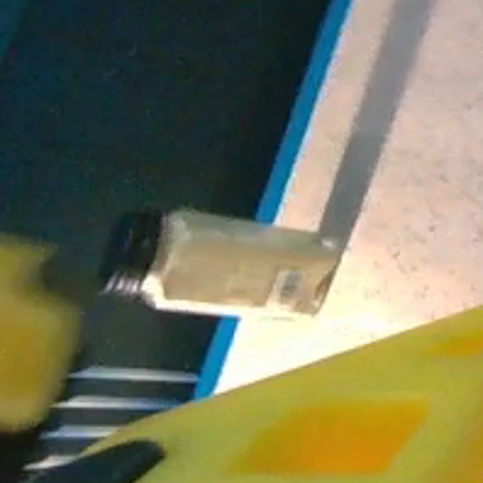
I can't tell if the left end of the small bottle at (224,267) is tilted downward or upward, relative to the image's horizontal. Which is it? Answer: up
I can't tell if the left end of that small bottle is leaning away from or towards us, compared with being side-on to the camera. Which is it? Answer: towards
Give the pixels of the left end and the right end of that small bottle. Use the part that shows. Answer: (106,250) and (332,283)
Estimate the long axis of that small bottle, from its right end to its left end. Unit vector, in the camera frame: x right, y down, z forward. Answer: (-0.94, -0.23, -0.27)
